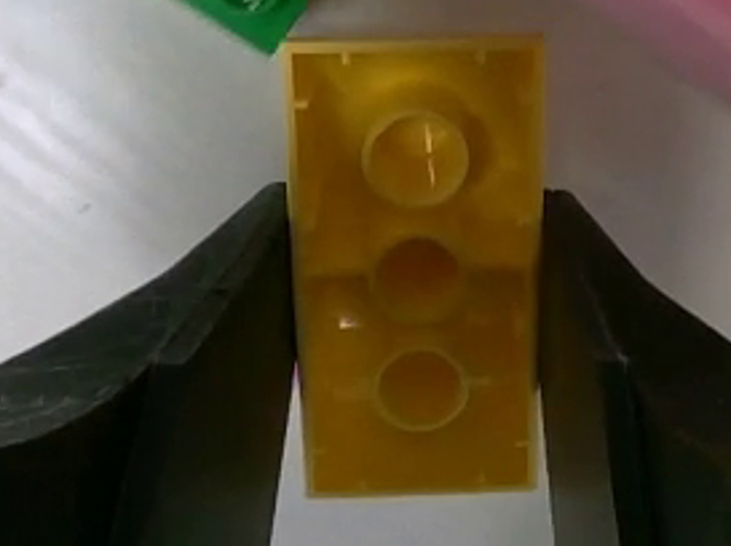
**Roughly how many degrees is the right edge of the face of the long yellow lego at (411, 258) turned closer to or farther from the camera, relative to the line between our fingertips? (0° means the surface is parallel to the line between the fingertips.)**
farther by 3 degrees

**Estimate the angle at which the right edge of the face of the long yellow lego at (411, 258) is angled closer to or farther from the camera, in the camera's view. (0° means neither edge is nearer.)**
0 degrees

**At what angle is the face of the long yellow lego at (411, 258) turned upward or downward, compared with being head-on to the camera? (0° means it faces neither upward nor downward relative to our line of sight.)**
down by 20 degrees

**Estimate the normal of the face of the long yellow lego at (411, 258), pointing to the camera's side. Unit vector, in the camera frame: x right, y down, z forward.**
(-0.03, 0.36, -0.93)

